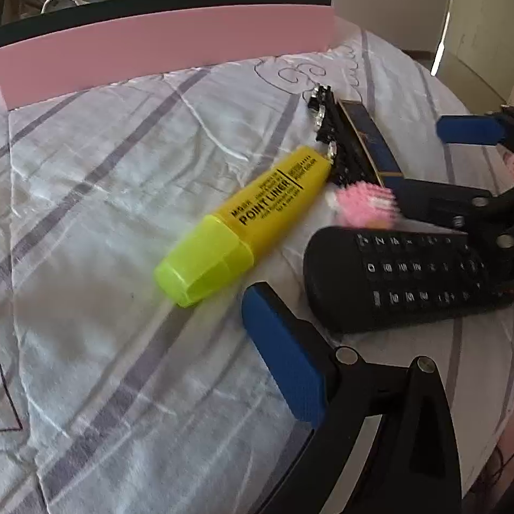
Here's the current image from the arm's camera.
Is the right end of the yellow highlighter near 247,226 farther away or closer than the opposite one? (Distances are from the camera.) Farther away
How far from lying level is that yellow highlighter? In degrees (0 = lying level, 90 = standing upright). 4°
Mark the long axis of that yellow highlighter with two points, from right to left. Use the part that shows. 324,155 and 164,292
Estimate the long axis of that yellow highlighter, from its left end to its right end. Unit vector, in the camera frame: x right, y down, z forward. [0.61, -0.54, 0.58]
